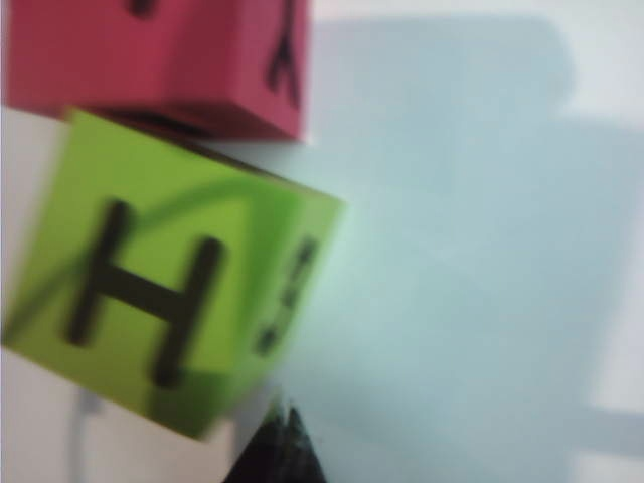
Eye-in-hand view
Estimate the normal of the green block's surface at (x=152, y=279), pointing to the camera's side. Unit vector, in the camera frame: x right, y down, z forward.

(-0.17, 0.05, -0.98)

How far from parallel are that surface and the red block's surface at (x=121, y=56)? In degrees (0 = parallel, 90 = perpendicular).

3 degrees.

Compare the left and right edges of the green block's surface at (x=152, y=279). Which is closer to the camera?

Right.

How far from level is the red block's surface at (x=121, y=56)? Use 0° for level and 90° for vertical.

1 degree.

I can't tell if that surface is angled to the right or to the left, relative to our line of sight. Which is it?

Left.

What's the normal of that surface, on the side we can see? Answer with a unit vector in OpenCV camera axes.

(-0.21, 0.08, -0.97)

